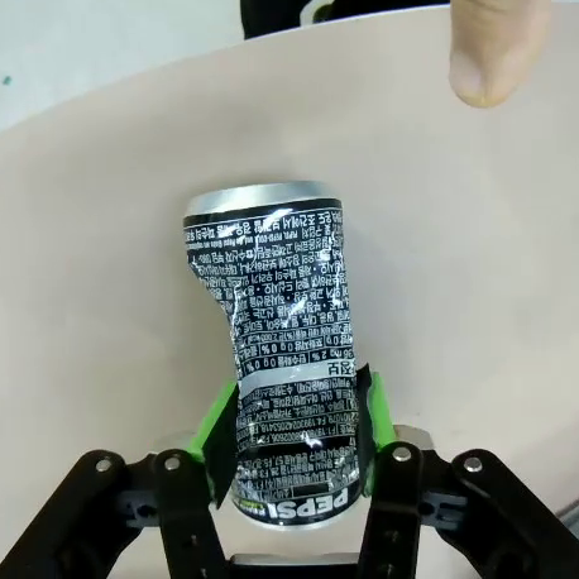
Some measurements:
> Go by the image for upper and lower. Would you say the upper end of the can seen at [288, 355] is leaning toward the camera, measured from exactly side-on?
Yes.
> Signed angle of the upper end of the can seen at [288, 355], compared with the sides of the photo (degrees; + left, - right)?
6
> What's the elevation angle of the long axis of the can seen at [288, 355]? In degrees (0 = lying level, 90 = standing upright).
3 deg.
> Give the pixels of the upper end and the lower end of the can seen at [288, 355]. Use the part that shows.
[268, 183] and [306, 526]
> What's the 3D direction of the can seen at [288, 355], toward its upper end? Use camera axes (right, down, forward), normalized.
(-0.11, -0.98, -0.14)
